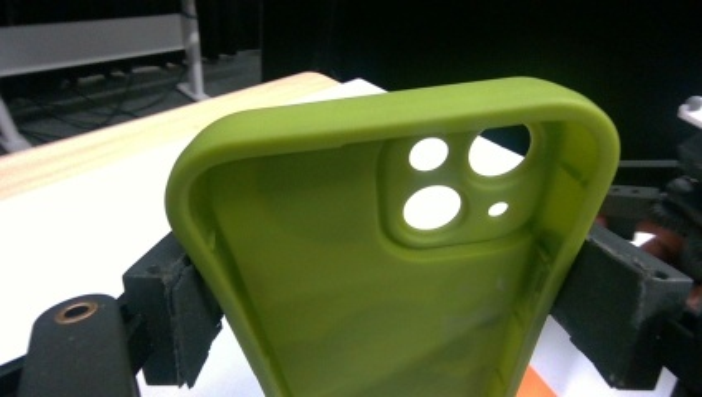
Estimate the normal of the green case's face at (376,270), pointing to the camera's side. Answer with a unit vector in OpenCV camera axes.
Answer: [0.11, 0.53, -0.84]
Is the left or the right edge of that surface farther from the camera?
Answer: the right edge
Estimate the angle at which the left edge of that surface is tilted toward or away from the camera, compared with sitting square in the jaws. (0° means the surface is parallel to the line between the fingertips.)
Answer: 6 degrees toward the camera
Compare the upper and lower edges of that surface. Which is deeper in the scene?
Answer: the lower edge
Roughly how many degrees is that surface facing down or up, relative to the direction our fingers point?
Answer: 15 degrees down
